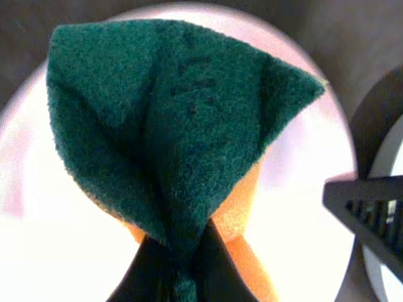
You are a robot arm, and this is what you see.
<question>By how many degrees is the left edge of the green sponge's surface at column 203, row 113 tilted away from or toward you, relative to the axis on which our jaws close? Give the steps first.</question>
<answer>Normal (right, down, forward): x=0.07, y=-0.05, z=-1.00
Line between the fingertips: x=1.00, y=0.01, z=0.05
Result: 1 degree toward.</answer>
